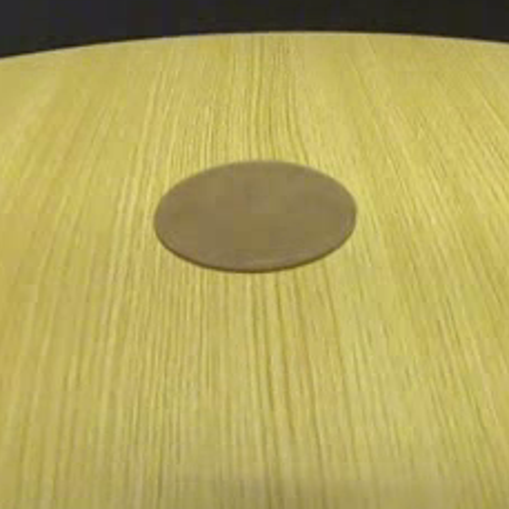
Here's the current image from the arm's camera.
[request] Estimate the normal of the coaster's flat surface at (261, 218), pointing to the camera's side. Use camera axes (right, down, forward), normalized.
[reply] x=-0.02, y=-0.77, z=-0.64
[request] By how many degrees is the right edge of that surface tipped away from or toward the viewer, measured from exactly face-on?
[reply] toward by 1°
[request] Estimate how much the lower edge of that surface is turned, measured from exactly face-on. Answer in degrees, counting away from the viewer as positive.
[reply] -53
